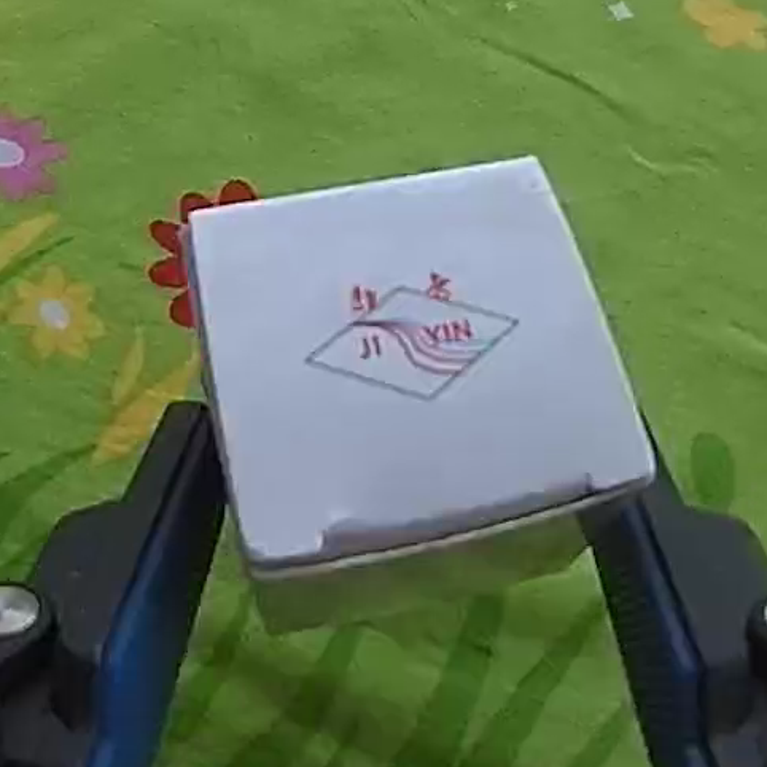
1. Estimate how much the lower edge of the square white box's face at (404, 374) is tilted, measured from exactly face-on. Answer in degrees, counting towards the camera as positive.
24
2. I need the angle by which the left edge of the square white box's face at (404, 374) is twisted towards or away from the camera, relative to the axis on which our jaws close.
4 degrees towards
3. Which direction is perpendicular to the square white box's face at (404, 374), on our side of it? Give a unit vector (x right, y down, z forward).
x=0.06, y=-0.39, z=-0.92
